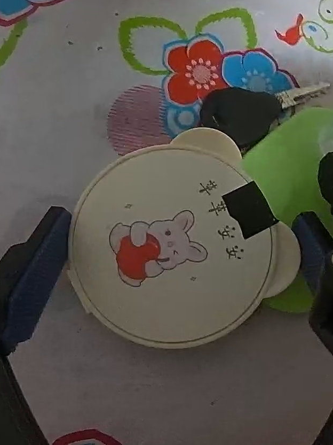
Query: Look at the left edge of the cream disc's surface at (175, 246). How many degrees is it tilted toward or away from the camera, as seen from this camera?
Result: away from the camera by 3°
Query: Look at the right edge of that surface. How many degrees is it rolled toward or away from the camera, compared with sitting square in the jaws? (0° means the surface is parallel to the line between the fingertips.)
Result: toward the camera by 3°
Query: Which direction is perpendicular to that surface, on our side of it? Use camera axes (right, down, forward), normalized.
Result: [-0.08, -0.13, -0.99]
